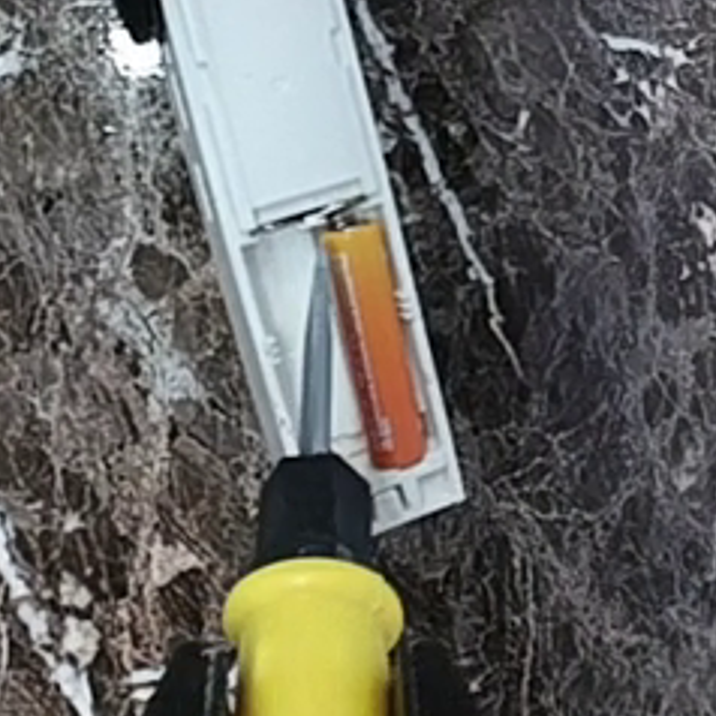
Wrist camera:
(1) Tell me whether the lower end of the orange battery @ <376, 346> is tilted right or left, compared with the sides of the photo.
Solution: right
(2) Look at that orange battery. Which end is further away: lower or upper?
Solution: lower
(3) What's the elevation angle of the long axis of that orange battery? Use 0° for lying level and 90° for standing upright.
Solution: 19°
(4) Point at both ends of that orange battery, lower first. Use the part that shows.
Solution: <405, 468> and <348, 224>
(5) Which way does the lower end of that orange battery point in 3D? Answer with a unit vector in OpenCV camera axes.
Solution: [0.22, 0.93, 0.31]
